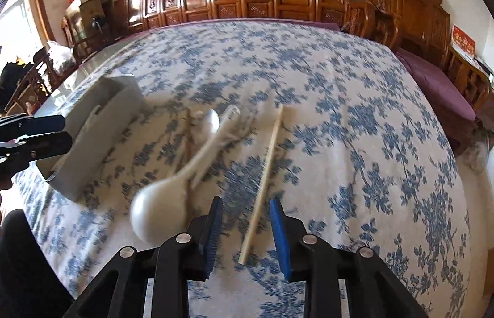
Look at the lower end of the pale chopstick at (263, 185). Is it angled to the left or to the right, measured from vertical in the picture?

Left.

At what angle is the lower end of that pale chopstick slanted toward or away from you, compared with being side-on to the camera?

Toward by 33 deg.

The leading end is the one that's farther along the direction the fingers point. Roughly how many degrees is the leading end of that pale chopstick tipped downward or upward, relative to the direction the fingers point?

Up by 40 deg.

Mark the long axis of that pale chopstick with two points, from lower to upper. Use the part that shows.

(242, 264) and (281, 104)

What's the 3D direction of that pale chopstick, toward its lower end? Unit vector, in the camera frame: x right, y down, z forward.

x=-0.25, y=0.80, z=-0.55

